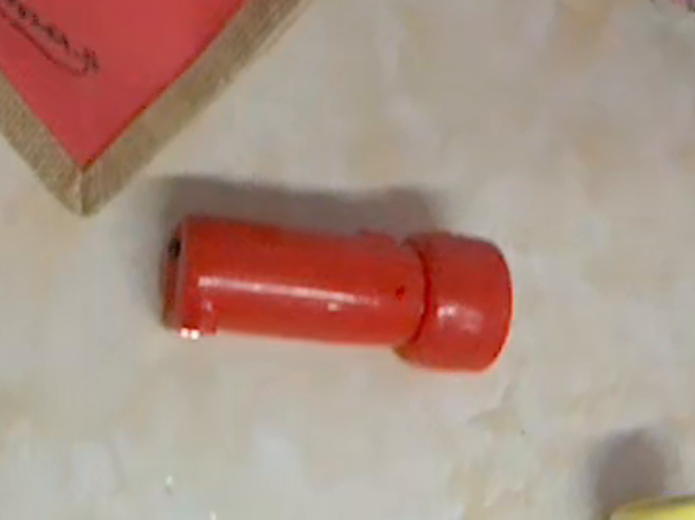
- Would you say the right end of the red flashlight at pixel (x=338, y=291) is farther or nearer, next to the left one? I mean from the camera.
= farther
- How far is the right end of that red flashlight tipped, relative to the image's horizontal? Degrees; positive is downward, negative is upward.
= 8
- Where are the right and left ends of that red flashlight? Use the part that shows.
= (x=510, y=315) and (x=166, y=268)
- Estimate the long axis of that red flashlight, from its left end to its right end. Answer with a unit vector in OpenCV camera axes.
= [0.91, 0.12, 0.41]
